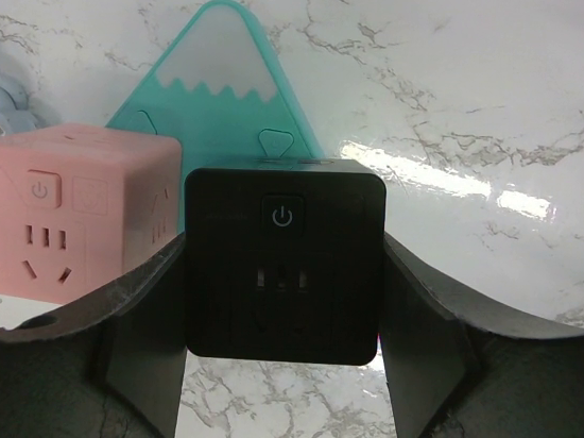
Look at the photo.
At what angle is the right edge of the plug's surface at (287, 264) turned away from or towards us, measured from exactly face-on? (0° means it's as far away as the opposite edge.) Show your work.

Normal (right, down, forward): x=0.01, y=0.13, z=-0.99
Result: 0 degrees

